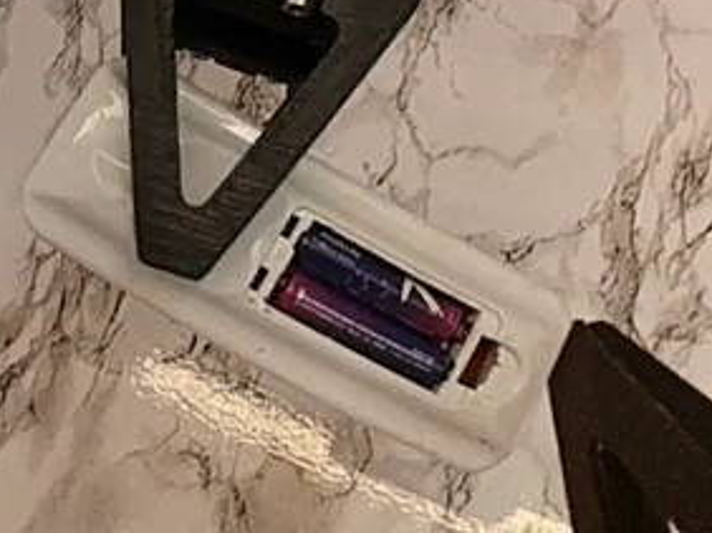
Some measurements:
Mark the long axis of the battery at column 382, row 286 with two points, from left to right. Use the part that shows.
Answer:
column 298, row 240 and column 467, row 331
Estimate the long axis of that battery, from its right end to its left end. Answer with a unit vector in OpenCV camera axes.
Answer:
x=-0.85, y=-0.48, z=-0.22
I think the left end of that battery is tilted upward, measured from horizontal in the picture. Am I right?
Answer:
yes
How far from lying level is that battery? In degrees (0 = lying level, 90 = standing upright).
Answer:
32°
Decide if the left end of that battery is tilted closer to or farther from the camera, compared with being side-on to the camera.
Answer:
closer to the camera
